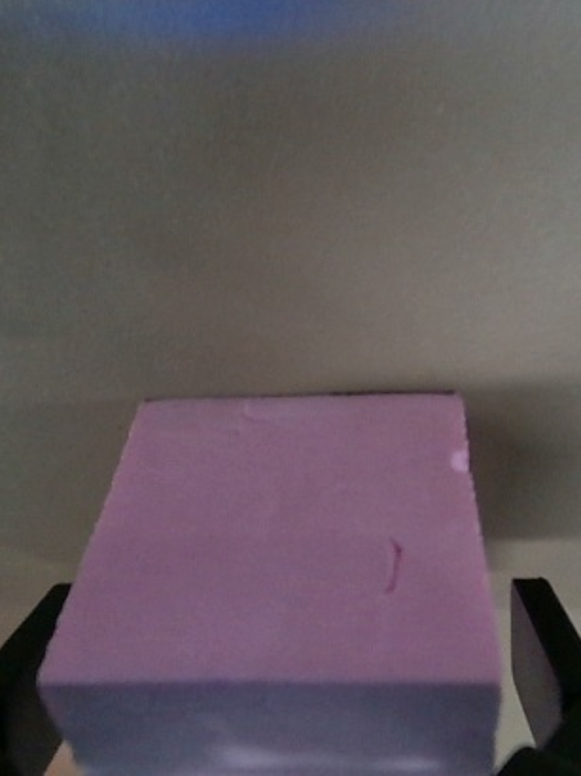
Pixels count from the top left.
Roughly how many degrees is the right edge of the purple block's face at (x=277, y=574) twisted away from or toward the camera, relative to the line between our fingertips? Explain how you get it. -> Normal (right, down, forward): x=-0.11, y=-0.79, z=-0.60
Line between the fingertips: x=1.00, y=-0.01, z=-0.08
Result: 3 degrees toward the camera
